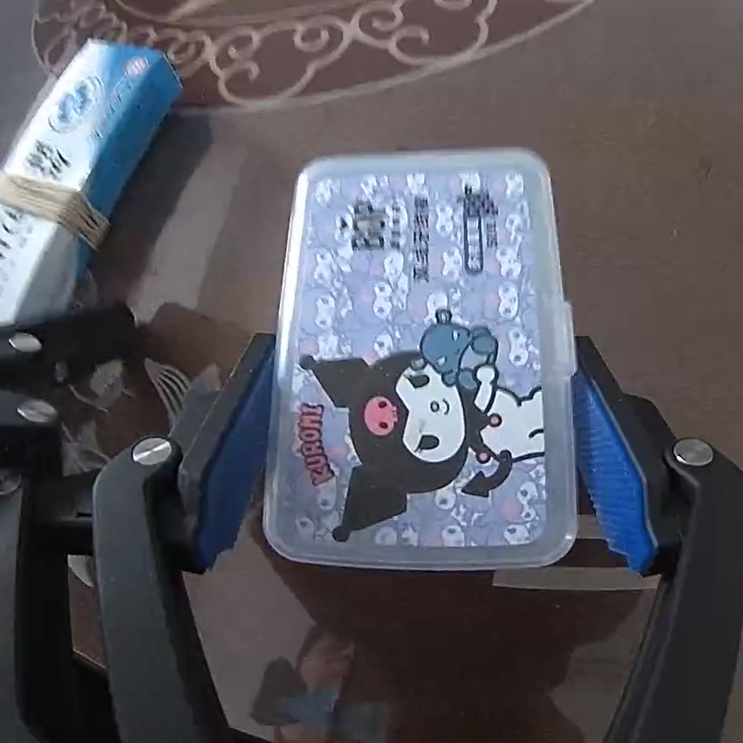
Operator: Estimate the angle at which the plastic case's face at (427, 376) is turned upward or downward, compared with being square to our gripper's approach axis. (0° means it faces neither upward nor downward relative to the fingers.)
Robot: Upward by 44 degrees
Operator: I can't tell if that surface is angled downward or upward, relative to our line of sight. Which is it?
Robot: Upward
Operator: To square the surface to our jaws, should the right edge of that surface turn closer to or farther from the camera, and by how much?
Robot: Turn it farther from the camera by 4 degrees
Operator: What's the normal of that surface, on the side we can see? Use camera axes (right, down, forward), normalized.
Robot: (-0.13, -0.21, -0.97)
